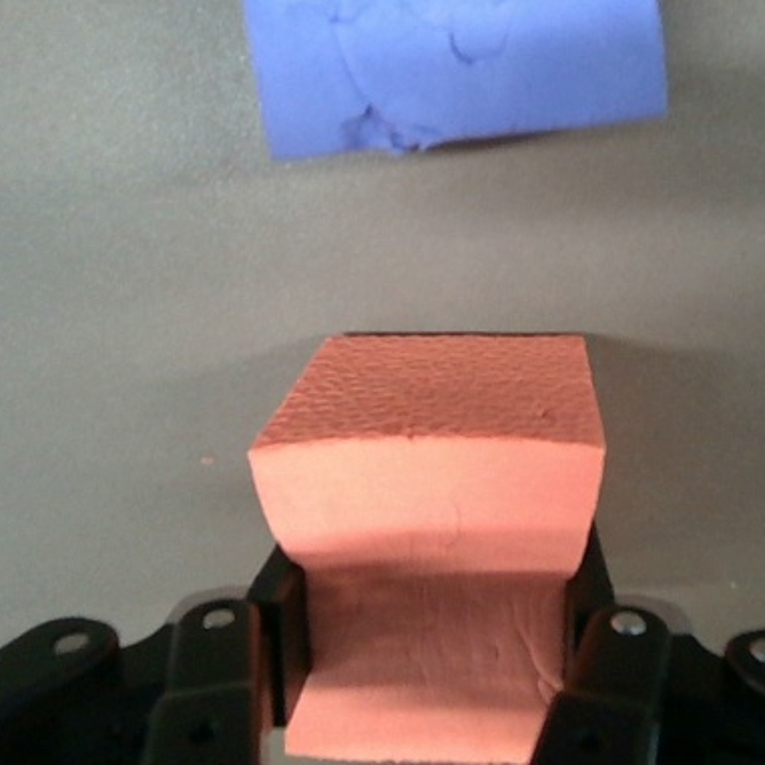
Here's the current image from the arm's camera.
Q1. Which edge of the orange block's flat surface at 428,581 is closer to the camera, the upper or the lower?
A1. upper

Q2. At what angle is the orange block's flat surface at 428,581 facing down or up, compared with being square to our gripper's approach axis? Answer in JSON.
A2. {"direction": "down", "degrees": 10}

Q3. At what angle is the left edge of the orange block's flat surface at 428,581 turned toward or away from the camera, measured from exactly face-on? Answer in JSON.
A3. {"direction": "away", "degrees": 6}

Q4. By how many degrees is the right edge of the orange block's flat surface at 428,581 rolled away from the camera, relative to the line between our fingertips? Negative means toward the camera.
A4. -1

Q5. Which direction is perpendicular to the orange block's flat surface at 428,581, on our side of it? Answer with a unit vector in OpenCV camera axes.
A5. [-0.14, 0.37, -0.92]

